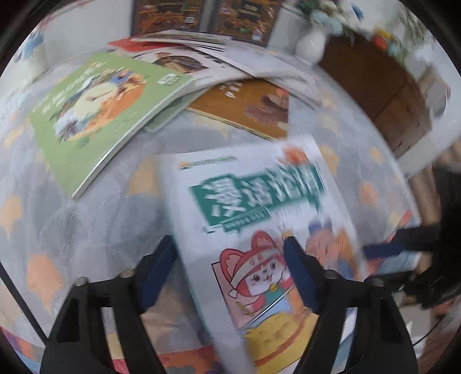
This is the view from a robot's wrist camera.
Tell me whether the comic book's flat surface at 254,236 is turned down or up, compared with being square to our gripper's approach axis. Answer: up
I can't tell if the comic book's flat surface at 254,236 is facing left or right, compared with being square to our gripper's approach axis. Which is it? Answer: right
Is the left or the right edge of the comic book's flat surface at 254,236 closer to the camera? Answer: left
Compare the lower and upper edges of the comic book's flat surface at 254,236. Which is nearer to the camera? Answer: lower
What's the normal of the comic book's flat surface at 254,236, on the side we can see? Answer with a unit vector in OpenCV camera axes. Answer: (0.25, -0.45, -0.86)
